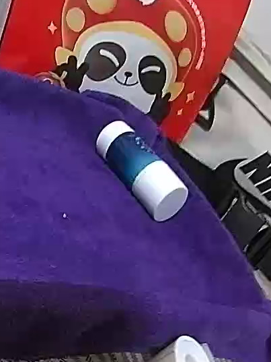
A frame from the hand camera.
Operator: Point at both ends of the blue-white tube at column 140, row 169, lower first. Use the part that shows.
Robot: column 176, row 214 and column 102, row 128
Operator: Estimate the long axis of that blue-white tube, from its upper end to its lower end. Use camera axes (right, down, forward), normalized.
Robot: x=0.59, y=0.67, z=-0.45
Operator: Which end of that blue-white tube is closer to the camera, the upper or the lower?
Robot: lower
